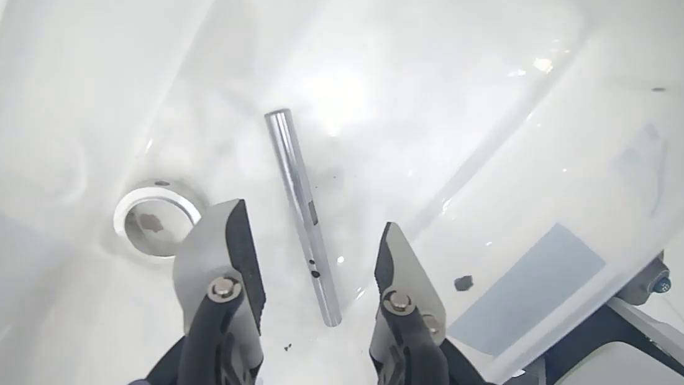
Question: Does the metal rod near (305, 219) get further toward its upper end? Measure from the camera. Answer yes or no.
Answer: no

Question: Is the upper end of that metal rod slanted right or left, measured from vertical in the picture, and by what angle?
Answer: 15 degrees left

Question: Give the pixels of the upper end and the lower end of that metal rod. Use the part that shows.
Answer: (276, 110) and (334, 326)

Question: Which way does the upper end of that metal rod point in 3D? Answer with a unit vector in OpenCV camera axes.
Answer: x=-0.18, y=-0.91, z=-0.38

